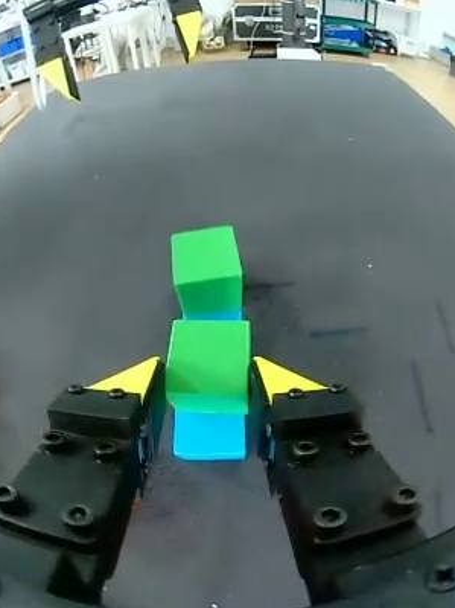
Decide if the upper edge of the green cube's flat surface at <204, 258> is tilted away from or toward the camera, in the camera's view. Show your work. Normal (right, down, forward): (-0.05, -0.49, -0.87)
Result: away
